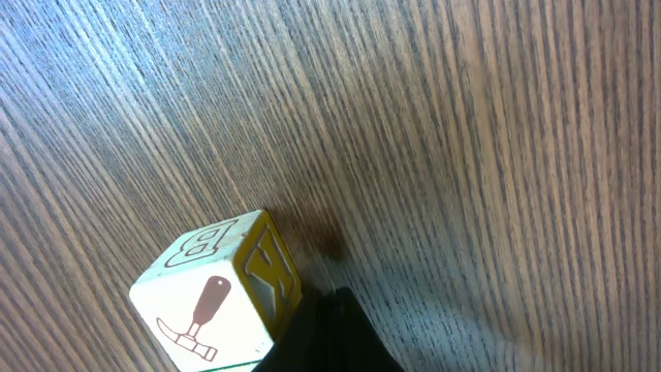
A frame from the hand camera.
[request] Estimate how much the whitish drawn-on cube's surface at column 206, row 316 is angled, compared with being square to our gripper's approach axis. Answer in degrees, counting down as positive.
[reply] -5
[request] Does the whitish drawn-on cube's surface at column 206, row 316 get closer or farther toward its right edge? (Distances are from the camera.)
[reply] Closer.
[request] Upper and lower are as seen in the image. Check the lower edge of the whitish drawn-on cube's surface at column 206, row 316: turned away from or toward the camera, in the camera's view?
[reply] Away from the camera.
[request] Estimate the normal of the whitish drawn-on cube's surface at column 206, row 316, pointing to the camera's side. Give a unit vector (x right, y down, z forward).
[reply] x=-0.09, y=0.36, z=-0.93
